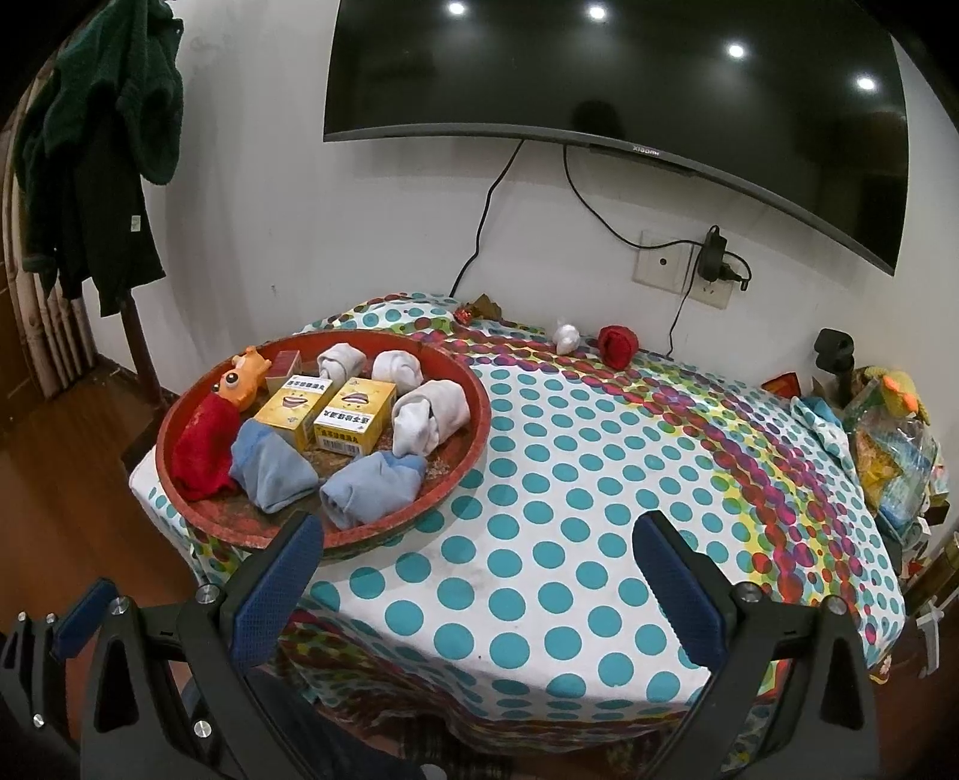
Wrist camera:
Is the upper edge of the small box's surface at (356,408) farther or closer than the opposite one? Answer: farther
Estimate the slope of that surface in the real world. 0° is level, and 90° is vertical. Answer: 1°
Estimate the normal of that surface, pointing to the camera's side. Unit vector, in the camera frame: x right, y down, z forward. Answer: (0.09, -0.85, -0.52)
